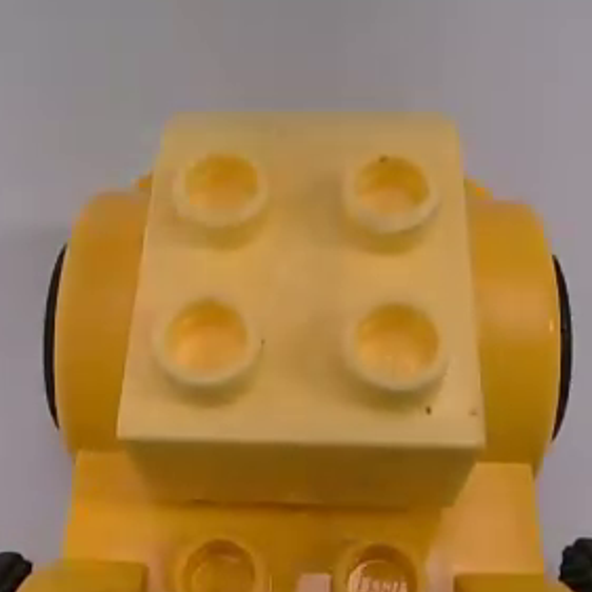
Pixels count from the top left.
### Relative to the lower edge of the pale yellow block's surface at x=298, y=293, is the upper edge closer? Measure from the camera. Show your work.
Normal (right, down, forward): x=-0.01, y=-0.41, z=-0.91
Result: No

